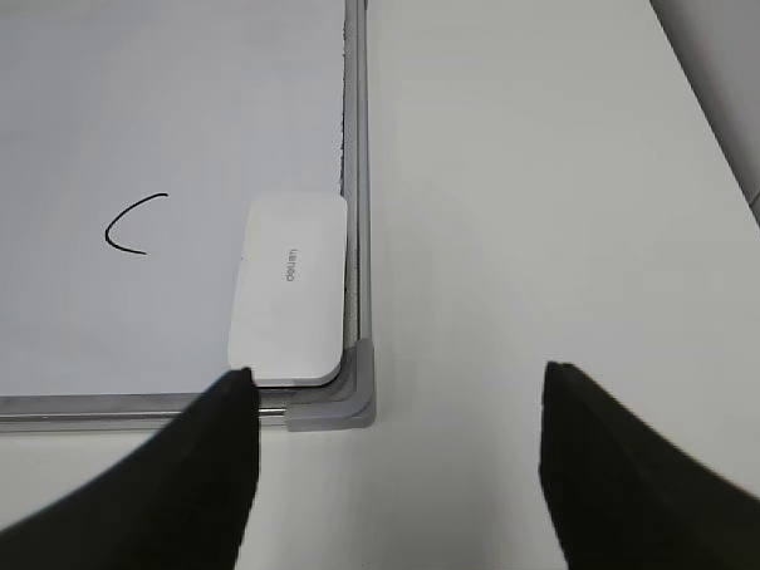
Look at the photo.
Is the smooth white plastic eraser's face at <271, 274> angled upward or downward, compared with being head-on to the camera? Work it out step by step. Normal (right, down, forward): x=-0.06, y=-0.62, z=-0.78
Result: Up.
